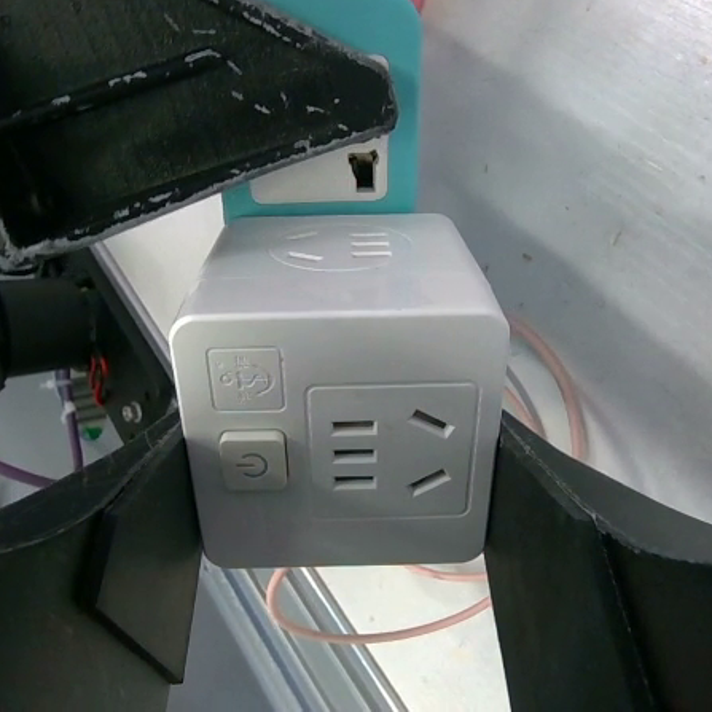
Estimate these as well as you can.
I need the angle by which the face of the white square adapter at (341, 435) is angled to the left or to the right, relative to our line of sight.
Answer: to the left by 1 degree
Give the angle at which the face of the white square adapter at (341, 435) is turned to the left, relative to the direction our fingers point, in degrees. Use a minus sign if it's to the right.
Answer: 0
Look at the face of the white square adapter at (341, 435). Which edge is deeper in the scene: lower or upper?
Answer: the lower edge
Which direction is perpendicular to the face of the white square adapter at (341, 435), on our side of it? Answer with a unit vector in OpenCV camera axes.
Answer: (0.01, 0.42, -0.91)
